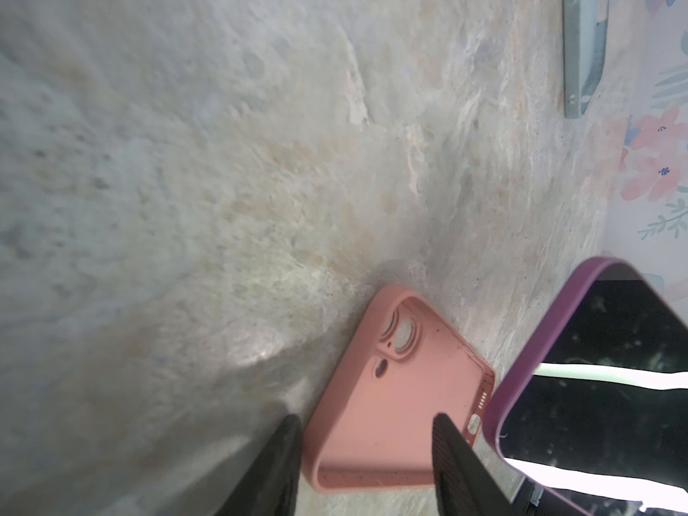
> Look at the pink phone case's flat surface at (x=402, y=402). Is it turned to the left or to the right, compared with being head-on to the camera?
To the right
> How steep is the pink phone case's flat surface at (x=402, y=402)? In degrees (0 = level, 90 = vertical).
0 deg
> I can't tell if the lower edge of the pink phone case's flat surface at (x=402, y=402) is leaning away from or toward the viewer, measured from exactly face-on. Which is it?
Away from the viewer
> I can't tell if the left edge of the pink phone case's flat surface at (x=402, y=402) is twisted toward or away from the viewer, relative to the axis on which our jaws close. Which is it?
Toward the viewer
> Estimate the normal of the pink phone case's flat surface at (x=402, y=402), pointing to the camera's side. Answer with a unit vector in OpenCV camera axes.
(0.64, 0.19, -0.75)
